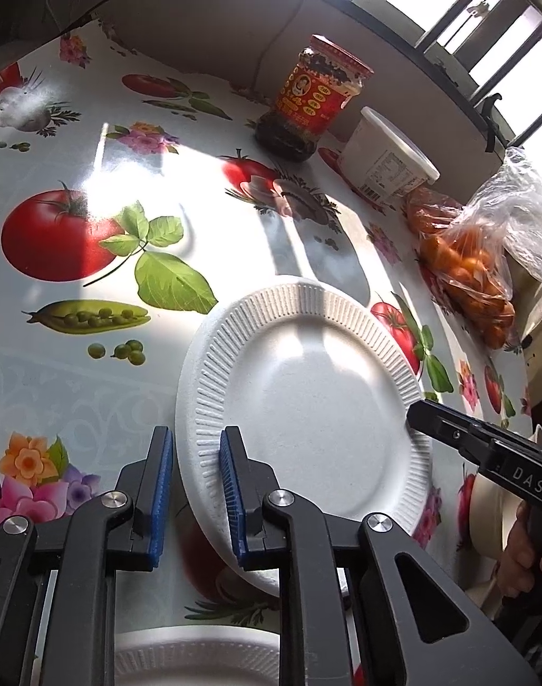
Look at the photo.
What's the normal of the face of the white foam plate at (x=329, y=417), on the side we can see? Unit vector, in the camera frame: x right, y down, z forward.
x=0.50, y=-0.38, z=-0.78

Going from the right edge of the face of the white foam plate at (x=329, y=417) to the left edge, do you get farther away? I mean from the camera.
Nope

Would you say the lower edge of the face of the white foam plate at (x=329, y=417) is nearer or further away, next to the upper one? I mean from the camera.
Nearer

